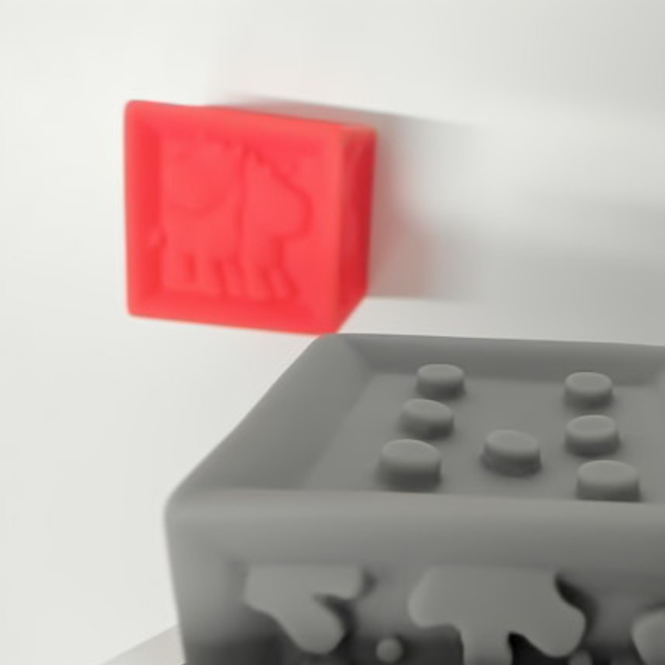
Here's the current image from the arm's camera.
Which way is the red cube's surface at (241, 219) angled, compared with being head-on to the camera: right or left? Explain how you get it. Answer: Normal (right, down, forward): [-0.24, 0.19, -0.95]
Result: left
